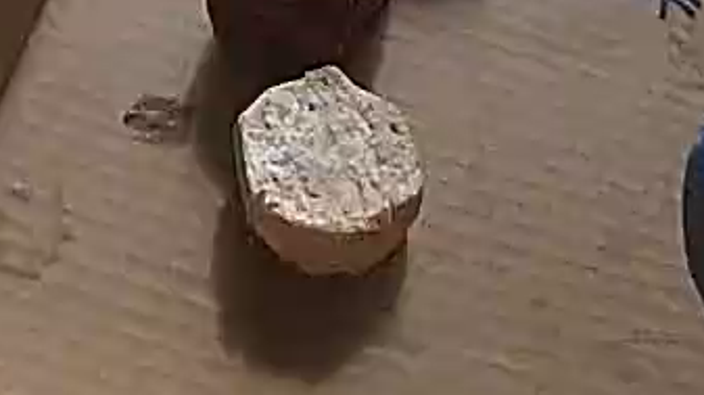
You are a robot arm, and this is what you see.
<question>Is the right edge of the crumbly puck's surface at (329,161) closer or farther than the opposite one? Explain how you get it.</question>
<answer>Normal (right, down, forward): (0.19, -0.39, -0.90)
Result: Farther.</answer>
